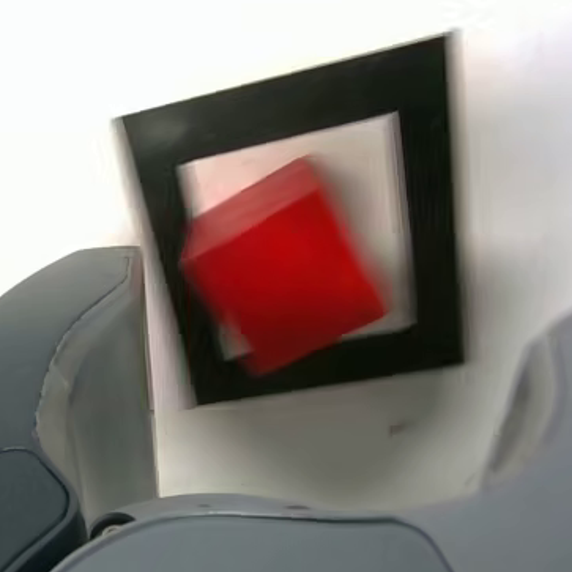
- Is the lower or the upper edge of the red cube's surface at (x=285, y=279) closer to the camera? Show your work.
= Normal (right, down, forward): (0.12, 0.34, -0.93)
Result: upper
